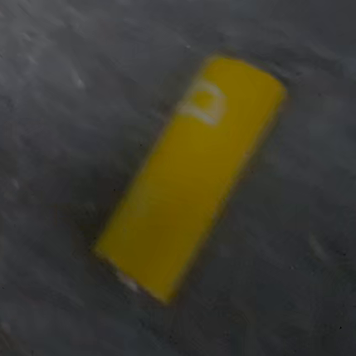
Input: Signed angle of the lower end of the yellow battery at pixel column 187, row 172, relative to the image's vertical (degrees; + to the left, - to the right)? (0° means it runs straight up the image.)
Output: 26
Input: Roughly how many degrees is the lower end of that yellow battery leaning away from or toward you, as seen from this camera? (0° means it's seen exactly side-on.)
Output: 7 deg toward.
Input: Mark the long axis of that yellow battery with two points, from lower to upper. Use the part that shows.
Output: column 133, row 282 and column 241, row 62
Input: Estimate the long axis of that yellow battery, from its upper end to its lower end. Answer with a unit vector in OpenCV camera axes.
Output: [-0.46, 0.88, -0.10]
